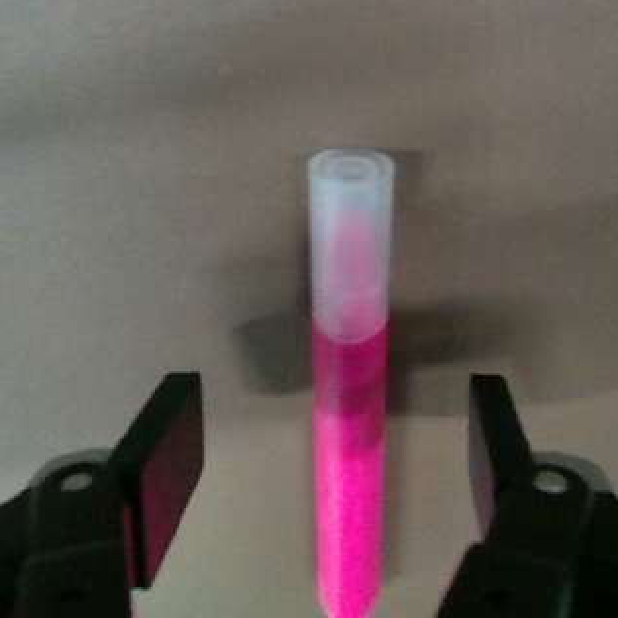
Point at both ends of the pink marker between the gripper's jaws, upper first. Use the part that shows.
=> (352, 152) and (345, 617)
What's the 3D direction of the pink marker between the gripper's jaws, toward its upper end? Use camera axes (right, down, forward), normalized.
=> (-0.02, -0.80, -0.60)
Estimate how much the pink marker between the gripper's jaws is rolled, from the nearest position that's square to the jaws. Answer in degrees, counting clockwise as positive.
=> 3
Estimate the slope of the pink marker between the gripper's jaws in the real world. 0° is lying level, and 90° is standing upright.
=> 2 deg.
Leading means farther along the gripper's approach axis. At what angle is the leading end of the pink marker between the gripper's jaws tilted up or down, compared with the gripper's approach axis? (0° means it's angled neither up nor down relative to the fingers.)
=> 70 deg down.
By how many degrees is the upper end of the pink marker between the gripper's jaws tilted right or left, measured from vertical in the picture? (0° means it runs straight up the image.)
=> 1 deg right.
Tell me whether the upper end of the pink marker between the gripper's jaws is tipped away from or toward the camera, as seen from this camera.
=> Toward the camera.
